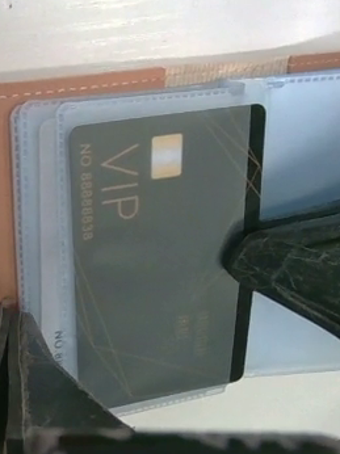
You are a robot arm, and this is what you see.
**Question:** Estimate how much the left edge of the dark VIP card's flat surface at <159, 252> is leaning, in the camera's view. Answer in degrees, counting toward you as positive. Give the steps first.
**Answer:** Normal (right, down, forward): (0.49, 0.29, -0.82)
Result: 30

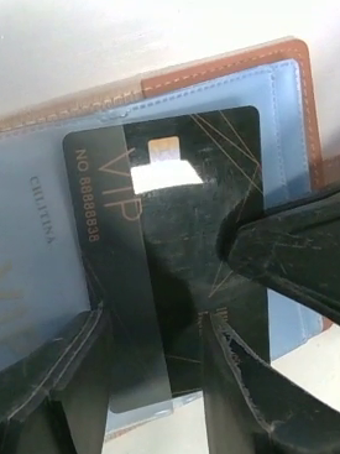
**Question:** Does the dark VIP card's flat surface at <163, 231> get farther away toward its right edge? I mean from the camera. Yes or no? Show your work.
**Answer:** Normal (right, down, forward): (0.42, 0.18, -0.89)
Result: yes

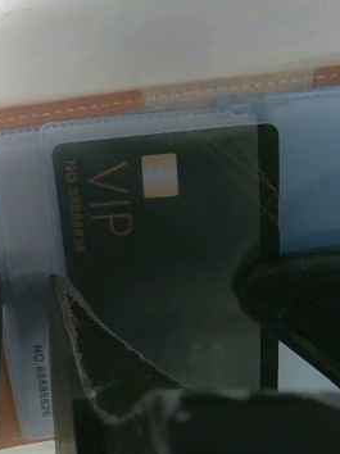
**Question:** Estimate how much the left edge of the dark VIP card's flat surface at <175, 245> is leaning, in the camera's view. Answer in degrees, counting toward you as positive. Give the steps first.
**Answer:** Normal (right, down, forward): (0.19, 0.32, -0.93)
Result: 12

